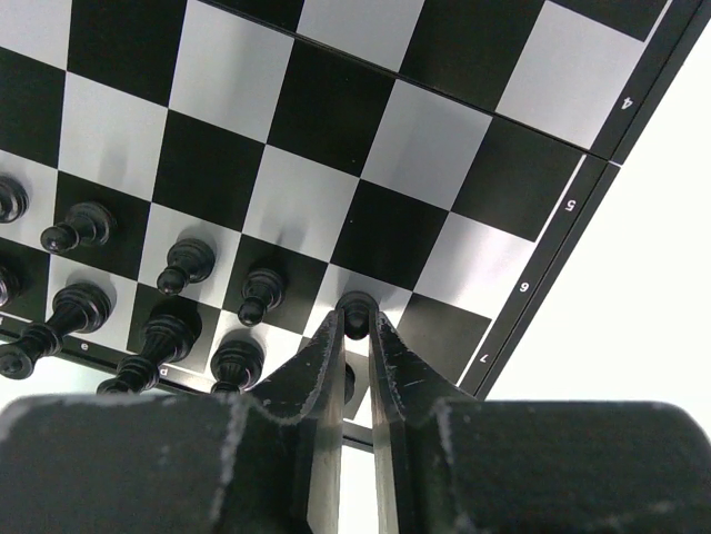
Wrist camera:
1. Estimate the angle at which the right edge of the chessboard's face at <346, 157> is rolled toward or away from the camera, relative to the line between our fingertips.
Toward by 1°.
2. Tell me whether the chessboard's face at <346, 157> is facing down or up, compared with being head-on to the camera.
Down.
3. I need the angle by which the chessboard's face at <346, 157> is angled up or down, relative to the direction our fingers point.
Up by 28°.
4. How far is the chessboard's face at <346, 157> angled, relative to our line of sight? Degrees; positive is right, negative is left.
-3
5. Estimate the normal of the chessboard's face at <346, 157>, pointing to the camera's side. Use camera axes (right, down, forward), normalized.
x=-0.04, y=0.39, z=-0.92
